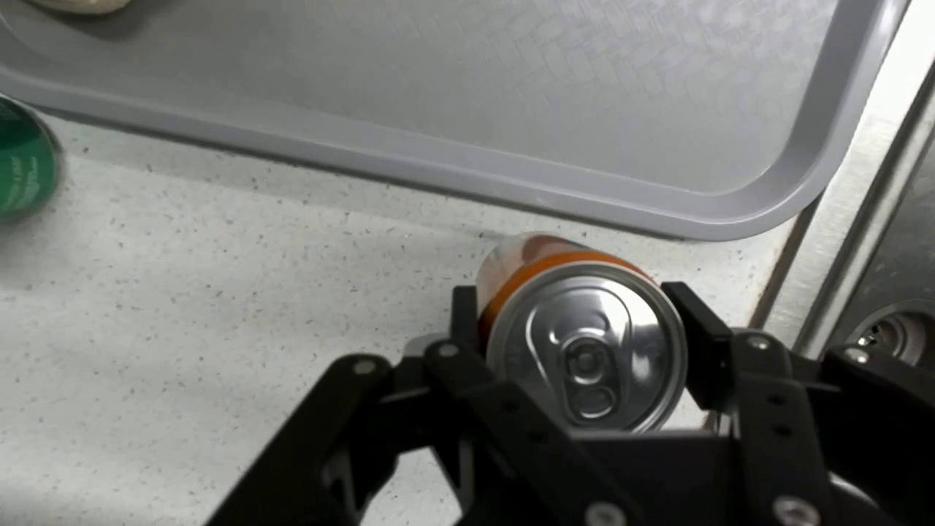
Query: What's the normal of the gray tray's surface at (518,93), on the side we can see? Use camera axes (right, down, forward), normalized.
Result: [0.01, 0.29, -0.96]
